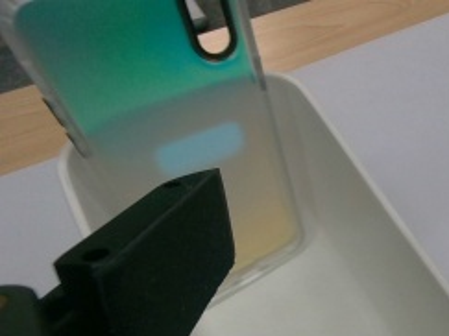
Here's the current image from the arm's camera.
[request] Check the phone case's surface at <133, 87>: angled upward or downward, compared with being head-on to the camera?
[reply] down
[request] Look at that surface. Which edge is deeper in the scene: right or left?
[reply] right
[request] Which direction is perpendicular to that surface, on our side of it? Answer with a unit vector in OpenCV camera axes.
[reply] x=0.38, y=0.57, z=-0.73
